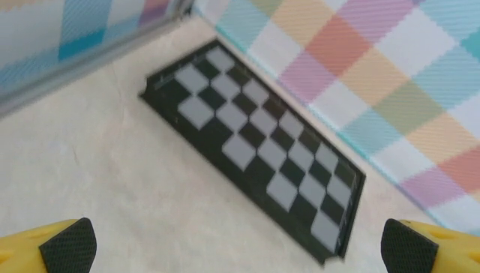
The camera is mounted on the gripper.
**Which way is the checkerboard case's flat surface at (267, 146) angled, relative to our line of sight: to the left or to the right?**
Right.

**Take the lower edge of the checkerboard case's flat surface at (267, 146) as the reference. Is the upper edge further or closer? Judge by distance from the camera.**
Further.

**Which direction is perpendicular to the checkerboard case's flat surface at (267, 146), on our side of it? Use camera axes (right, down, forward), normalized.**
[0.48, -0.50, -0.72]

